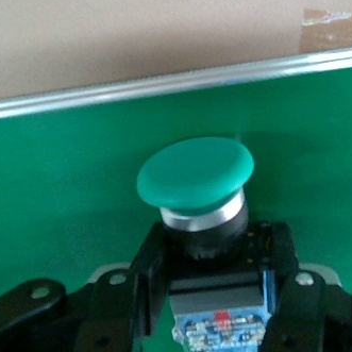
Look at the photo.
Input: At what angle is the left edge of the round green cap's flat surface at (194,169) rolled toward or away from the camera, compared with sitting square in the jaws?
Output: Away by 5 deg
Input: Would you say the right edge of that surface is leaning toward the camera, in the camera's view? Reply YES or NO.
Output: YES
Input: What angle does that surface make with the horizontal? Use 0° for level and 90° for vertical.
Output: 77 deg
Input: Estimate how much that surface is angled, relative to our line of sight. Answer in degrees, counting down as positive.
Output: -53
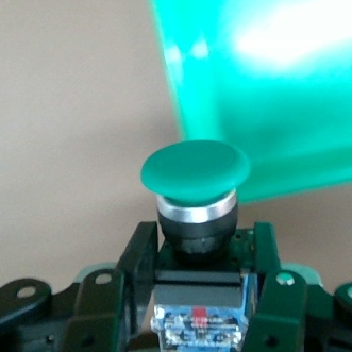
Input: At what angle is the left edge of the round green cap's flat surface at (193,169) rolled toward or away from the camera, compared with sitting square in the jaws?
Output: Away by 5 deg
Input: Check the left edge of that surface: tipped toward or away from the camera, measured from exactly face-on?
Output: Away
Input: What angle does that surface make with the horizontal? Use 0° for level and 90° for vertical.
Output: 73 deg
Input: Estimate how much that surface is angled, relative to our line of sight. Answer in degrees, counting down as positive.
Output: -60
